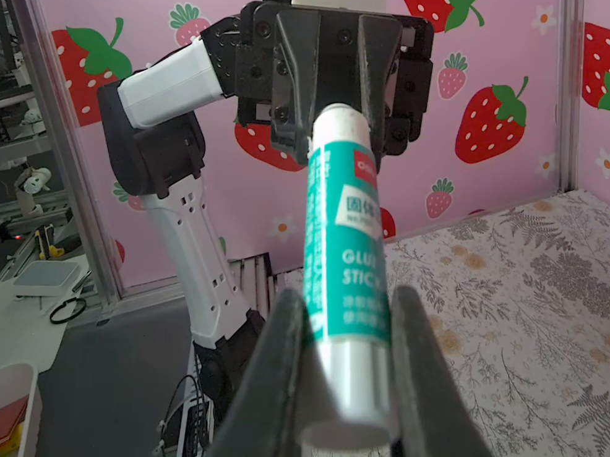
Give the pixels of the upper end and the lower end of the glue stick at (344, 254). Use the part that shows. (338, 104) and (351, 449)
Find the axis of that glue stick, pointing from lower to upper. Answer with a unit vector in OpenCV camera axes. (0.04, -0.75, 0.66)
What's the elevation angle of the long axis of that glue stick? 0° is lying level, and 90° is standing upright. 14 degrees
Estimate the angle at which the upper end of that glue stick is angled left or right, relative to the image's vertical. 2 degrees left
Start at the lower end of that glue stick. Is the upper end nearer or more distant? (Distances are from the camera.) more distant
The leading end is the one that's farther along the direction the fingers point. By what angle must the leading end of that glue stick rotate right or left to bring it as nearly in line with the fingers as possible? turn it 3 degrees right
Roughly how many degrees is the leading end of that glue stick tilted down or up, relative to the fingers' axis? 4 degrees up
